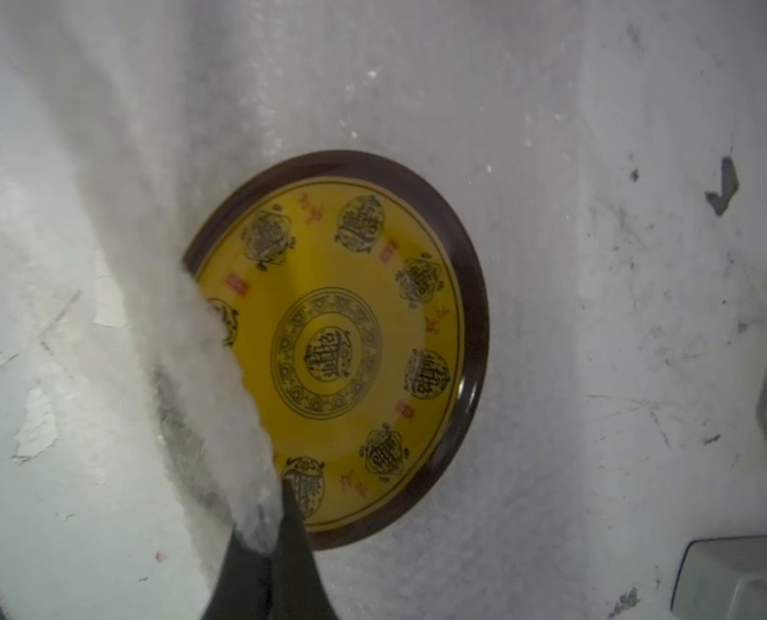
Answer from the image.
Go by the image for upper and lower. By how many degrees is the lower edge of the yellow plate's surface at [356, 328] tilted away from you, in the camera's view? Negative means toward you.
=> 9
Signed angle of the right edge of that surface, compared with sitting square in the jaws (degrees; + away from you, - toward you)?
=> 11
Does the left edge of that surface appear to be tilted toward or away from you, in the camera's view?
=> toward
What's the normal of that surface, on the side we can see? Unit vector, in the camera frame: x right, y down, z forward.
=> [0.48, 0.10, -0.87]
